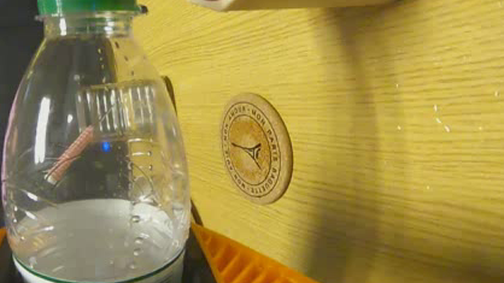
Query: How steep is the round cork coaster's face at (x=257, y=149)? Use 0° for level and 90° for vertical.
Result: 2°
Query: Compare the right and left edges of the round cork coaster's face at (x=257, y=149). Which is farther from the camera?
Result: the left edge
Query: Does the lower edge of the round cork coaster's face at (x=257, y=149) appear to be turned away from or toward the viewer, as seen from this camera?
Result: away from the viewer
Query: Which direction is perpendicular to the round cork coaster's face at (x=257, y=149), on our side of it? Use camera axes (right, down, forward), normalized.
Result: (-0.82, 0.18, -0.54)
